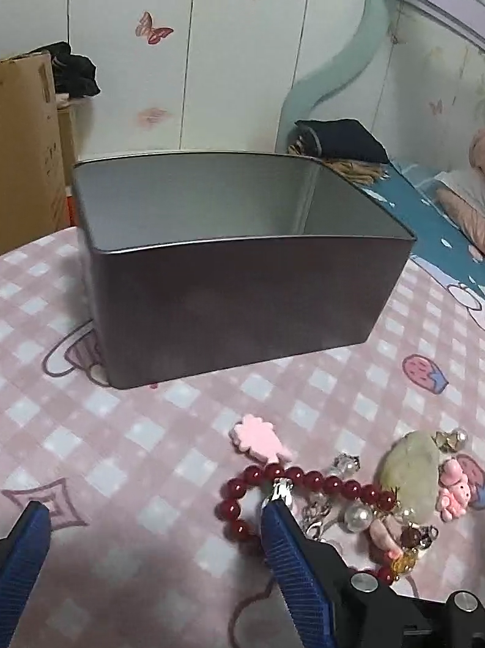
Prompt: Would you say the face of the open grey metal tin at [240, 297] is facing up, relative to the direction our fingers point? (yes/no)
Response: No

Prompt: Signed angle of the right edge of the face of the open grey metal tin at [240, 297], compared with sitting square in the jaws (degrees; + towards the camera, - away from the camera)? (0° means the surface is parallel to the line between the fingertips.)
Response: -15

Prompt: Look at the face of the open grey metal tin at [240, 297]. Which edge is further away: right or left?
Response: Right

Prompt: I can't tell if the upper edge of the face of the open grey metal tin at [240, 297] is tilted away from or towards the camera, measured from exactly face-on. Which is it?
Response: Towards

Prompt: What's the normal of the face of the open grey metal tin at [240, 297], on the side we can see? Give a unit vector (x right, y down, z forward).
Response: [0.38, 0.68, -0.63]

